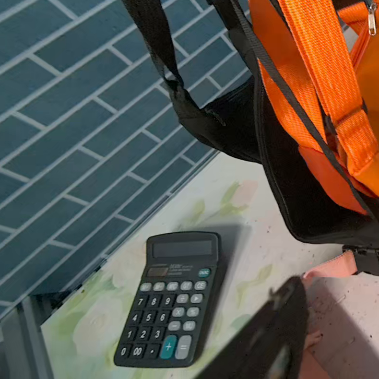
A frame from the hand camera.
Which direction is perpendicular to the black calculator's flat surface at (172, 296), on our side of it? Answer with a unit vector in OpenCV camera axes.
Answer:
x=-0.67, y=-0.32, z=-0.67
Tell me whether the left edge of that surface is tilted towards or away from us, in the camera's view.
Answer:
Away
